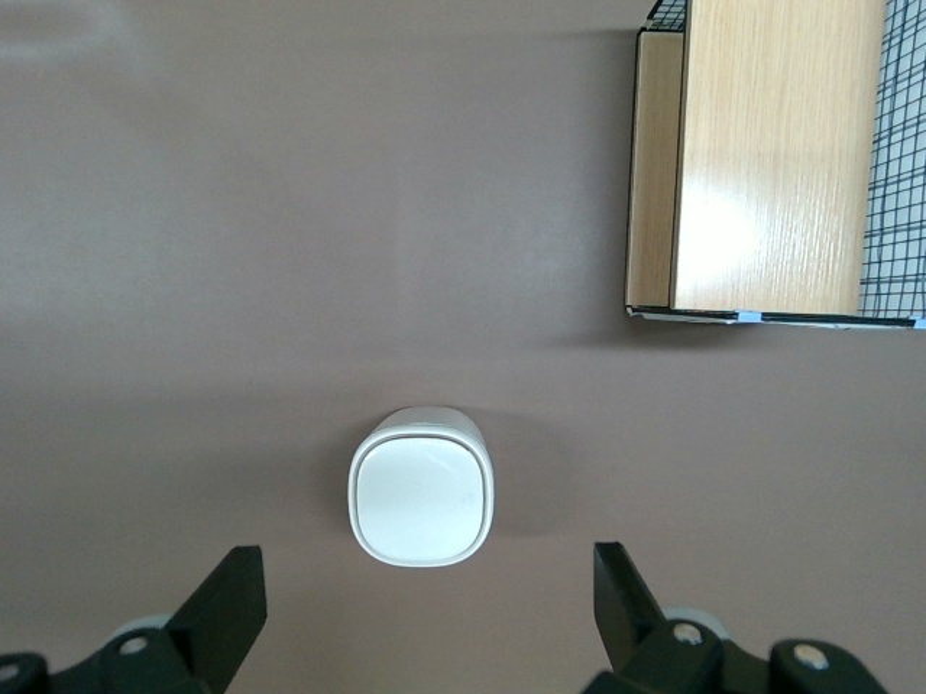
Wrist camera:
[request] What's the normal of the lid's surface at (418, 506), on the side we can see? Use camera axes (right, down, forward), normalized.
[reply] (0.02, 0.06, -1.00)
